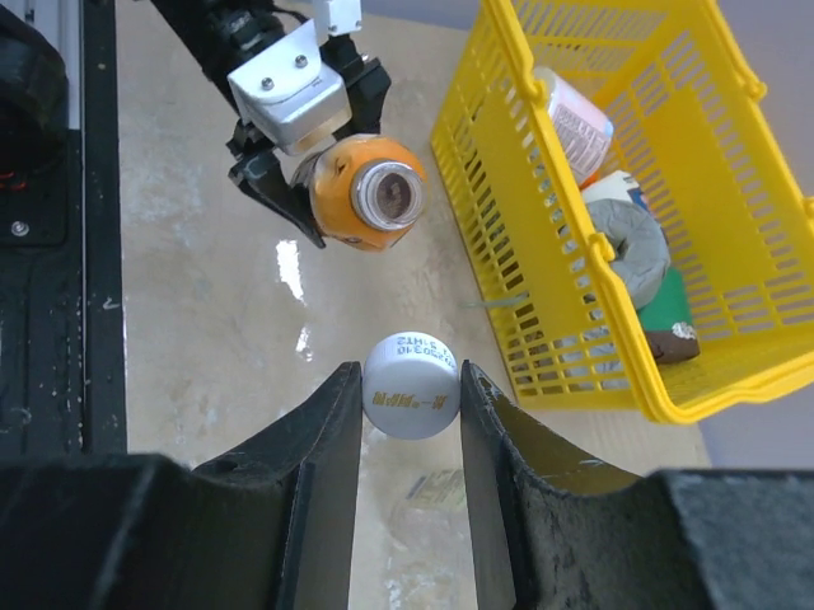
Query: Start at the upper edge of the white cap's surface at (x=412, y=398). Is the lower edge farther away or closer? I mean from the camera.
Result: farther away
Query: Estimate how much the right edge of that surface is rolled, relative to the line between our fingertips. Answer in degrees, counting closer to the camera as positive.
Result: -7
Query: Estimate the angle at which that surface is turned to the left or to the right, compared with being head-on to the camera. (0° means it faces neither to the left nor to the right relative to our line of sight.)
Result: 9 deg right
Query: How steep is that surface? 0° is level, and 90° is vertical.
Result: 47 deg
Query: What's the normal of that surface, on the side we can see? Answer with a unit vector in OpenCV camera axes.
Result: x=0.11, y=0.45, z=-0.89
